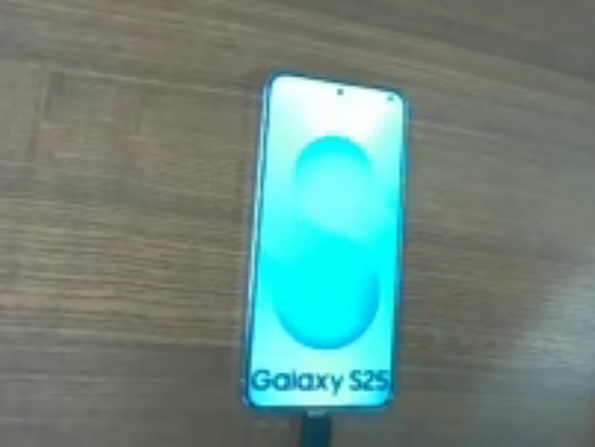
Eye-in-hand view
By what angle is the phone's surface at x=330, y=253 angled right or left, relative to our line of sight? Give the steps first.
Normal (right, down, forward): (0.35, -0.05, -0.94)
Result: right by 22°
